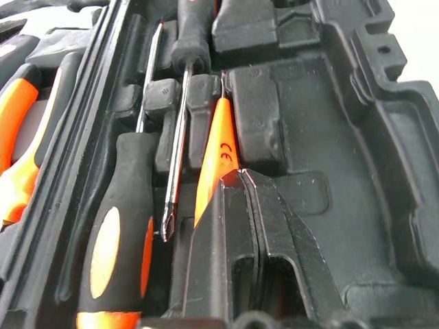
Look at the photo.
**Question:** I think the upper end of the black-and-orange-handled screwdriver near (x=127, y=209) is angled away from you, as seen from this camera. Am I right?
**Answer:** yes

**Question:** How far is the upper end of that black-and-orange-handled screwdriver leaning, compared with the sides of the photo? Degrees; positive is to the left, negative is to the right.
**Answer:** -11

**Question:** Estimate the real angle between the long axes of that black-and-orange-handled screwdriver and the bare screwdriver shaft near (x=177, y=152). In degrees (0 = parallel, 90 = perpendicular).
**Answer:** 4°

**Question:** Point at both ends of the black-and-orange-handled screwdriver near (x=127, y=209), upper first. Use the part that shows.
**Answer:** (x=146, y=106) and (x=105, y=328)

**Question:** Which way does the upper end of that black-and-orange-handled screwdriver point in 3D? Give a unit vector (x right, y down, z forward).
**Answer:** [0.01, -0.86, 0.51]

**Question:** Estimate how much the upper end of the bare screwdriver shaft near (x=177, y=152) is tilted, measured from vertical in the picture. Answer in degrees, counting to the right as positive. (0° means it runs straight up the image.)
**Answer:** 7

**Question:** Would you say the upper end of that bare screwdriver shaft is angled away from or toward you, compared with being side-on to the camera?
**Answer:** away

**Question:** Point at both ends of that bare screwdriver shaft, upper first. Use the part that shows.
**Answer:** (x=188, y=62) and (x=166, y=241)

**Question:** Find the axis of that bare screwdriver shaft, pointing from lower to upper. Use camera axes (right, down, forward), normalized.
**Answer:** [0.04, -0.89, 0.44]

